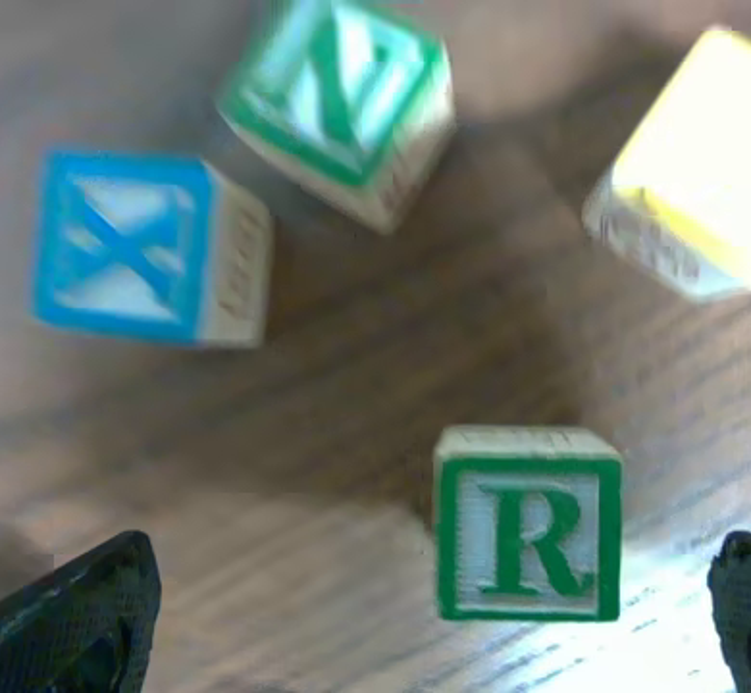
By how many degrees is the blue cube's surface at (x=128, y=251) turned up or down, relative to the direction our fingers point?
26 degrees up
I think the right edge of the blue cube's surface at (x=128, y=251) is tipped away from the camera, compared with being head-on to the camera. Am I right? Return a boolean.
false
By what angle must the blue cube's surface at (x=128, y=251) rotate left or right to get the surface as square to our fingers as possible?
turn it 4 degrees right
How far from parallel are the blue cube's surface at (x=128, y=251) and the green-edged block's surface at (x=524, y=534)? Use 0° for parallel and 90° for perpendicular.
1 degree
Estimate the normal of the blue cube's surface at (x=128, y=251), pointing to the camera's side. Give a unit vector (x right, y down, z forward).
[-0.15, 0.00, -0.99]
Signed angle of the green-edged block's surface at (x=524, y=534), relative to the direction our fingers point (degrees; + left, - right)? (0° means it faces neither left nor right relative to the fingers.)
5
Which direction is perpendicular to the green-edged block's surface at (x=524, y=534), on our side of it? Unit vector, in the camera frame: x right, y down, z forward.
[-0.16, 0.00, -0.99]
